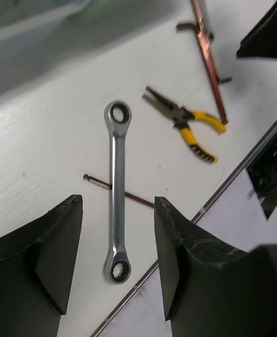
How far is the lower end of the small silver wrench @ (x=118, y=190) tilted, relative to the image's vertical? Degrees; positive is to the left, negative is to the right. 0
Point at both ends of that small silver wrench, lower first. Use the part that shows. (x=117, y=283) and (x=118, y=101)
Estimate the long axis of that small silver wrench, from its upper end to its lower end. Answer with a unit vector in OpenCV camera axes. [0.00, 1.00, -0.06]
